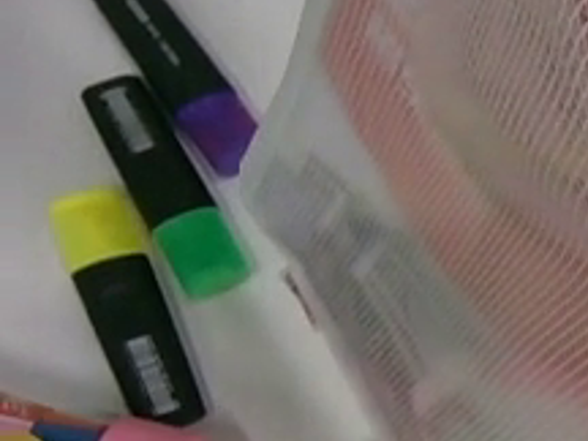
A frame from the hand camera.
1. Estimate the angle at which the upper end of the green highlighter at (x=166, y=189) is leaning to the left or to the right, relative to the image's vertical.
31° to the left.
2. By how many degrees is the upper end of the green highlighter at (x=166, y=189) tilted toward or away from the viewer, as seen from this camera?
30° away from the viewer.
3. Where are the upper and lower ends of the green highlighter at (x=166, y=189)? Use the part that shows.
(x=101, y=82) and (x=226, y=289)
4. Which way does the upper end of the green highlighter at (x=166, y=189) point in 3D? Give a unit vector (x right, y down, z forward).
x=-0.43, y=-0.79, z=0.45
